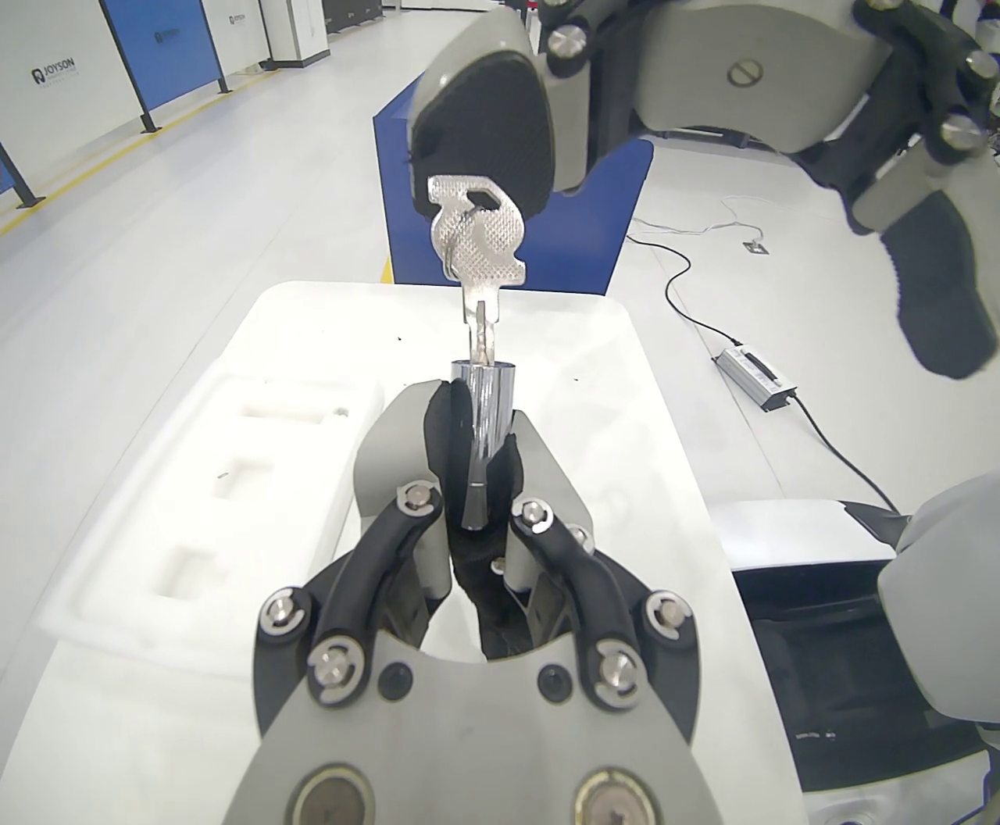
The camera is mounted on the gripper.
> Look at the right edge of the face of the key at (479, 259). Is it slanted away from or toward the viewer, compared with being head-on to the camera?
Away.
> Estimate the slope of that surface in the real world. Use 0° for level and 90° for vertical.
57 degrees.
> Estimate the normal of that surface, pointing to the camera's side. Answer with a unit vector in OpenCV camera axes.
(0.20, 0.28, -0.94)
